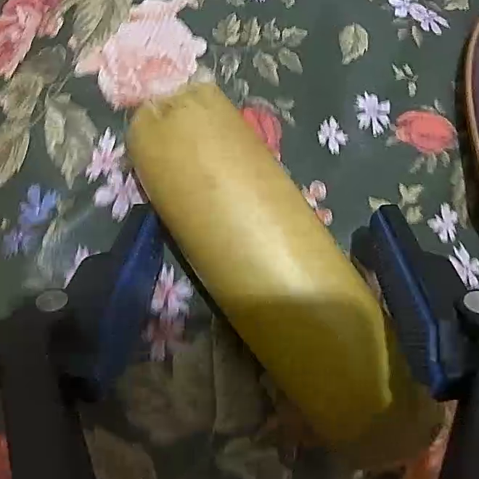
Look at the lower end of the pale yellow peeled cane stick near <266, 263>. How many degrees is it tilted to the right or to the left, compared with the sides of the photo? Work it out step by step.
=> Ends: lower <376, 425>; upper <166, 91>
Result: right by 32°
